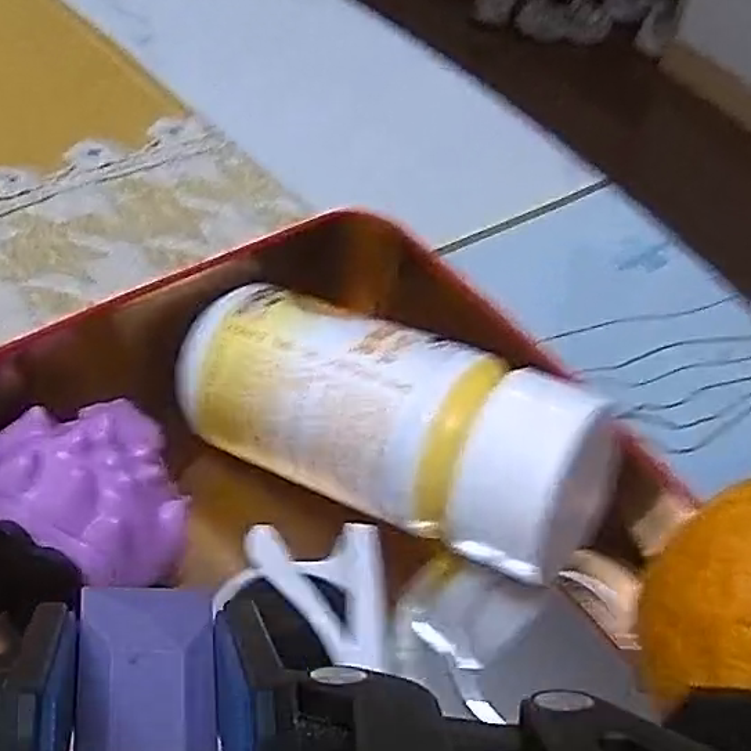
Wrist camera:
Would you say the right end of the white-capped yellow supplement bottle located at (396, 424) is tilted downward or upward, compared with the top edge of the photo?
downward
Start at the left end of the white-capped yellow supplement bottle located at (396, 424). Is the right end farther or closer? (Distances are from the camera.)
closer
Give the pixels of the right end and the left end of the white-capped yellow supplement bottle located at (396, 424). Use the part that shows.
(604, 512) and (186, 338)
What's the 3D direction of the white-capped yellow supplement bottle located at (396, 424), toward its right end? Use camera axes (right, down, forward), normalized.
(0.82, 0.32, -0.48)
